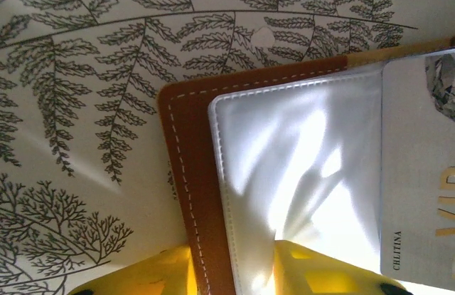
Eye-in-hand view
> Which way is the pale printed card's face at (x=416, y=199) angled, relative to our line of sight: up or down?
Down.
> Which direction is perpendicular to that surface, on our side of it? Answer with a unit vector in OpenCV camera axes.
[-0.58, 0.23, -0.78]
